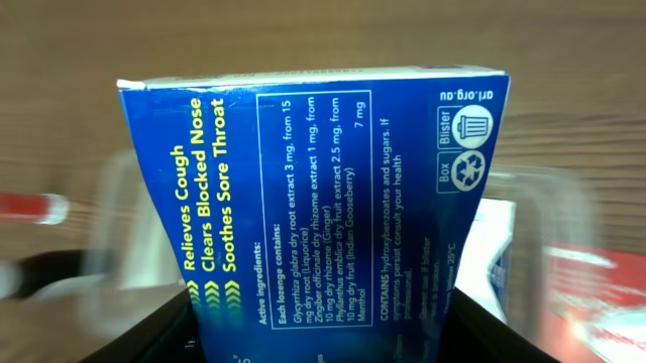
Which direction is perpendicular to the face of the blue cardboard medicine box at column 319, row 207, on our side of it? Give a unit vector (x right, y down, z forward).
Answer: (0.01, 0.28, -0.96)
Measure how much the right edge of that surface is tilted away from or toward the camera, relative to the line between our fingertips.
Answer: 1° away.
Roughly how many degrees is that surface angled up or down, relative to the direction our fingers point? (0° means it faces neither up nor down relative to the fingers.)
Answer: 9° up.
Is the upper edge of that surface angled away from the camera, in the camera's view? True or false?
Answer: False.
